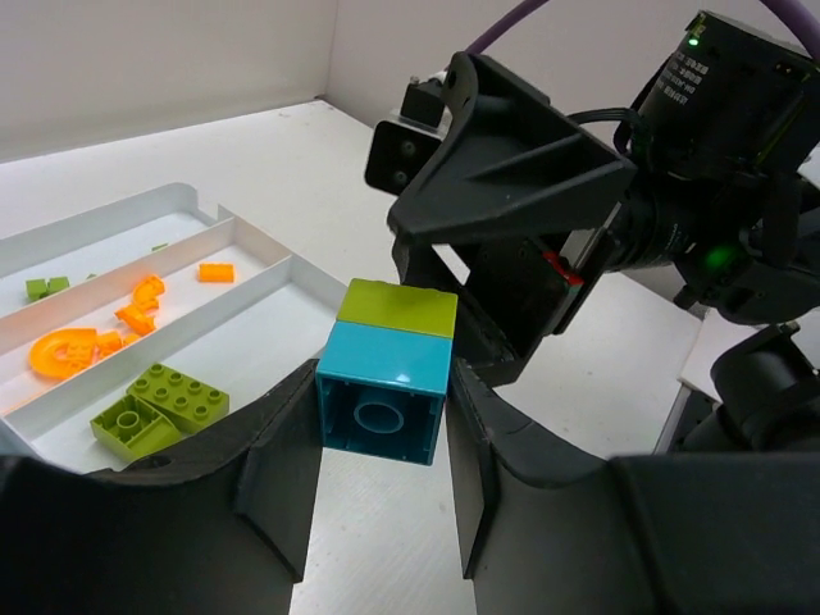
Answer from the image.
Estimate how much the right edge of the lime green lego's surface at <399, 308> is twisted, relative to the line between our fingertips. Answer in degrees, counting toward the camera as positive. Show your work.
Normal (right, down, forward): [0.10, -0.79, -0.61]
Line between the fingertips: [1.00, -0.01, -0.01]
Result: -7
